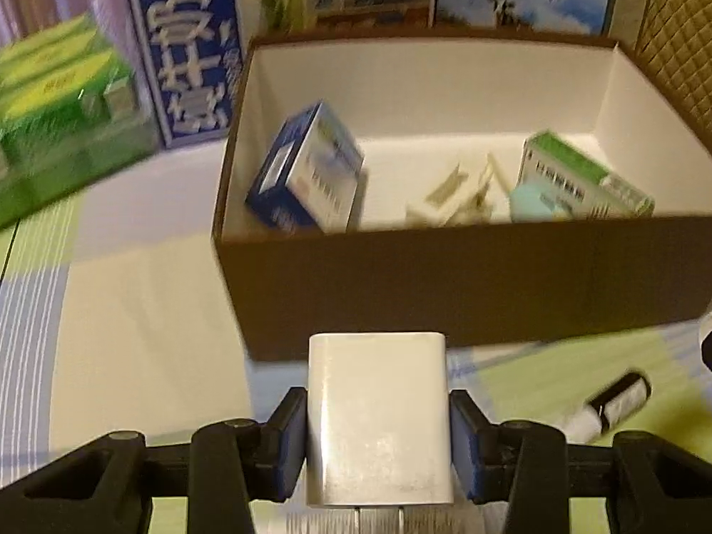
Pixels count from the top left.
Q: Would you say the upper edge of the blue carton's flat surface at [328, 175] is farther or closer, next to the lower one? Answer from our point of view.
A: Farther.
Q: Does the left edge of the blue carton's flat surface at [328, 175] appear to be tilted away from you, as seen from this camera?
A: No.
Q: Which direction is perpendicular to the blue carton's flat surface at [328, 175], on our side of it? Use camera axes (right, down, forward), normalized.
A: (0.82, -0.31, -0.48)
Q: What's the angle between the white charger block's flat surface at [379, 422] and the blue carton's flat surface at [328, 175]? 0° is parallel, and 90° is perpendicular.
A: 58 degrees.
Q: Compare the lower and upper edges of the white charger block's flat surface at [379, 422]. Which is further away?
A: The upper edge.
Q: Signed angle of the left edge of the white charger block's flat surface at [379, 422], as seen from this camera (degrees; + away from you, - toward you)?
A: 0
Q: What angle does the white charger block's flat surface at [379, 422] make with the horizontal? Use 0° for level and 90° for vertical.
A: 12 degrees.
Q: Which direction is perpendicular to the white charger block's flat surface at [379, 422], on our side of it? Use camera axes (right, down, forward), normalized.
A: (-0.05, -0.49, -0.87)
